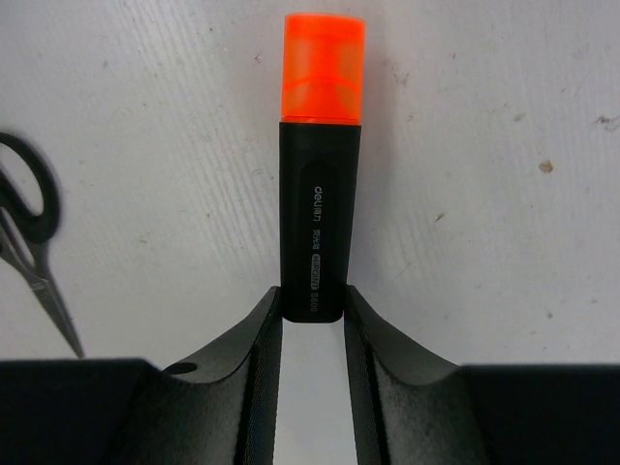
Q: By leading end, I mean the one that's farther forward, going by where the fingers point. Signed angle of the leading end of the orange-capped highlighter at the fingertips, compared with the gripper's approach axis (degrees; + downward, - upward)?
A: -59
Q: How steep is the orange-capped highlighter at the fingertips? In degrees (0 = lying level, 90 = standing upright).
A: 0°
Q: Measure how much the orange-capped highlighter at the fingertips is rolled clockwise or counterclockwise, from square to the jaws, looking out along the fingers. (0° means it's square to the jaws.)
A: CW by 4°
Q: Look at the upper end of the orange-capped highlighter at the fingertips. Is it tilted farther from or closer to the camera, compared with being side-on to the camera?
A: Closer
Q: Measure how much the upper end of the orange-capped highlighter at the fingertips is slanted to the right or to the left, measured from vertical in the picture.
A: Right by 3°
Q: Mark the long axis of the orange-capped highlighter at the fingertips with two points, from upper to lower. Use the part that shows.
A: (328, 14) and (311, 322)
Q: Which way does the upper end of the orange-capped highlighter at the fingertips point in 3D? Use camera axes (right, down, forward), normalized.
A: (0.05, -0.95, -0.31)
